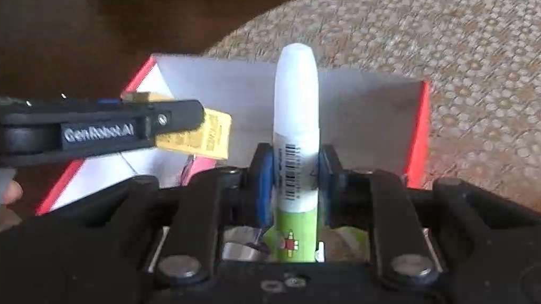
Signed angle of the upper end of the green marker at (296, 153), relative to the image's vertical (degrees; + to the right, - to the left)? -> -1
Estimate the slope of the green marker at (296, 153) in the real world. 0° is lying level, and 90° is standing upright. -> 38°
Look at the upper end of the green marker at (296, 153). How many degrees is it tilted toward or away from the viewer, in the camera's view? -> toward by 4°
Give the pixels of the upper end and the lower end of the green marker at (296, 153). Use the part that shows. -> (295, 44) and (298, 262)
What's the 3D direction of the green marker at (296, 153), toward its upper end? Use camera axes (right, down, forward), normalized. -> [-0.01, -1.00, -0.05]
